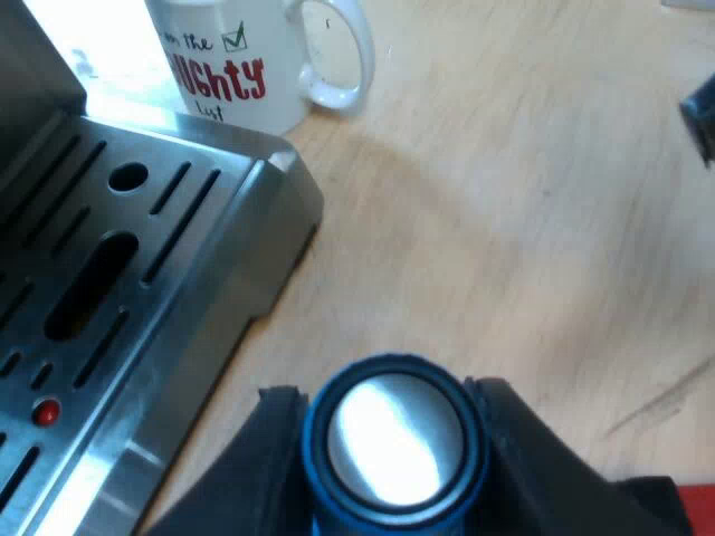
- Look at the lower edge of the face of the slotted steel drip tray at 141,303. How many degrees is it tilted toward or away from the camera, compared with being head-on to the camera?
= toward by 34°
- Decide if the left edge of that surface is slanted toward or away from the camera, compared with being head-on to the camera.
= away
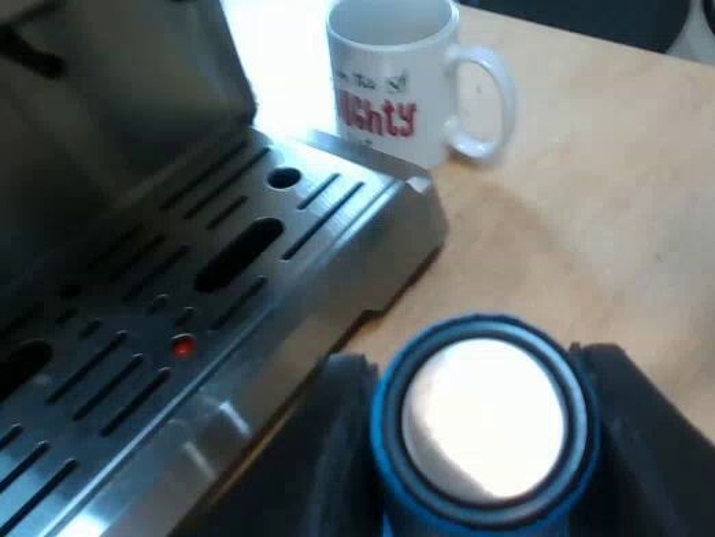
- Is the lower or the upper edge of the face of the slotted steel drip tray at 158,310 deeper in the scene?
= upper
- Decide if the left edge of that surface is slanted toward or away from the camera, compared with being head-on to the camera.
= away
